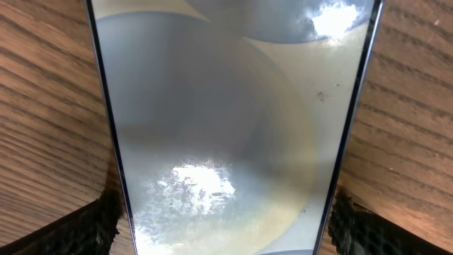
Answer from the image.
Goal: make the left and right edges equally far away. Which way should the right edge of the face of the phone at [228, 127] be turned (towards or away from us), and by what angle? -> 0 degrees
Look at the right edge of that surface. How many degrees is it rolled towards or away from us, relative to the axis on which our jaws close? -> 0 degrees
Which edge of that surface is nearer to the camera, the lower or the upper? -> Upper
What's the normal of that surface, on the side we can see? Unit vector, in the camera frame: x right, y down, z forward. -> x=0.00, y=0.40, z=-0.92
